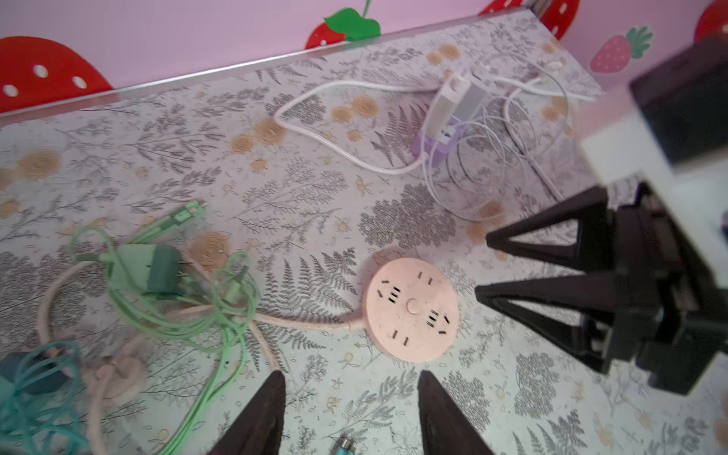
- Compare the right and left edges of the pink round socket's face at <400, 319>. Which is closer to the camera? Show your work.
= Normal (right, down, forward): x=0.16, y=-0.39, z=-0.91
Result: Left
